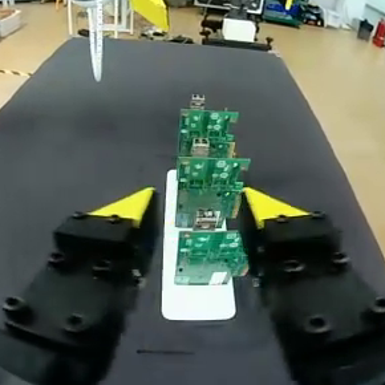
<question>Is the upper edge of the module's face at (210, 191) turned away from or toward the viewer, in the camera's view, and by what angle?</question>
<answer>51° toward</answer>
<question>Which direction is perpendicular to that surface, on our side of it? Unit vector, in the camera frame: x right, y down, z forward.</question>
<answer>x=-0.02, y=0.78, z=-0.63</answer>
